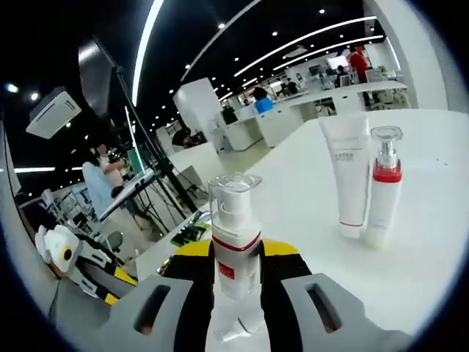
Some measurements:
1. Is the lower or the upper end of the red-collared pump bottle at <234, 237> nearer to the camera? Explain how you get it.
Ends: upper <228, 174>; lower <242, 299>
Axis, lower to upper (right, down, forward): (-0.08, -0.95, -0.29)
Result: The upper end
